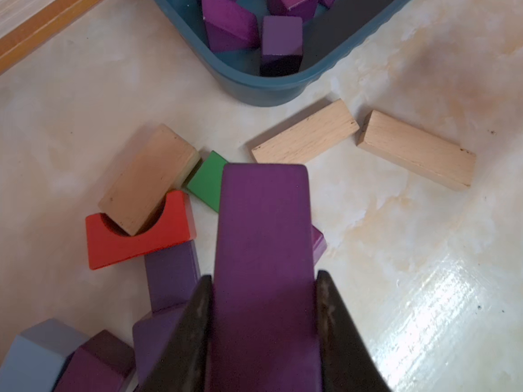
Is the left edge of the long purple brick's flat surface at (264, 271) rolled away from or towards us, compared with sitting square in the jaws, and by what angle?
1° away from us
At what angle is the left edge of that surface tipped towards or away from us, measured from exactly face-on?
0°
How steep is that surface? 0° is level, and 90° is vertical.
8°
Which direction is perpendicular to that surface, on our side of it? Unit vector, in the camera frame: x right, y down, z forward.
[0.00, -0.23, -0.97]
